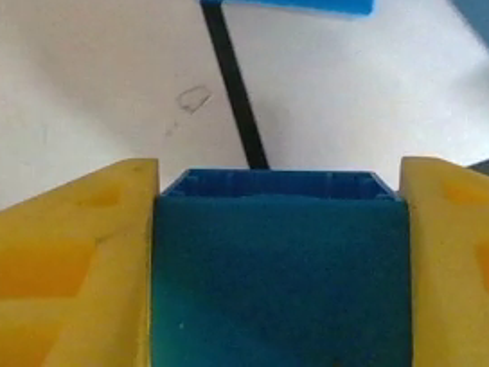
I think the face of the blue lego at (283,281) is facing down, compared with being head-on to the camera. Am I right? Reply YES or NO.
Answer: YES
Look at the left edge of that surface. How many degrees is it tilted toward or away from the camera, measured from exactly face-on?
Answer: 0°
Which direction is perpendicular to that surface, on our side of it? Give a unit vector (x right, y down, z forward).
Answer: (-0.05, 0.18, -0.98)
